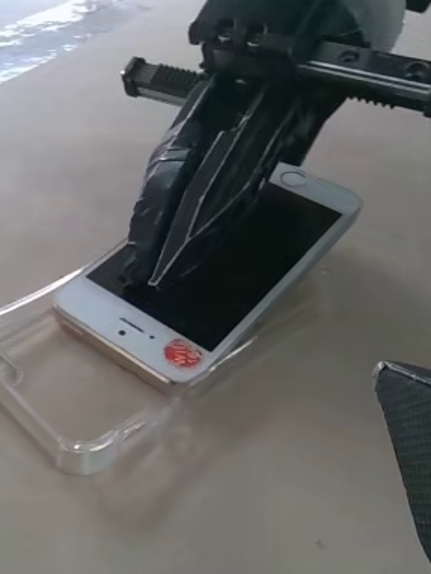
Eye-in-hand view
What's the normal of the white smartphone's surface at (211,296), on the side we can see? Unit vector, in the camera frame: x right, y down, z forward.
[0.12, -0.65, -0.75]
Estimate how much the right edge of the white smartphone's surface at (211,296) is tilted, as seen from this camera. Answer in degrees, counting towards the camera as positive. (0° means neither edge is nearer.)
-9
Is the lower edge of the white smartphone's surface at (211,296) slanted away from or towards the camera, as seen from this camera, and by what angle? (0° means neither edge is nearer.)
40° towards
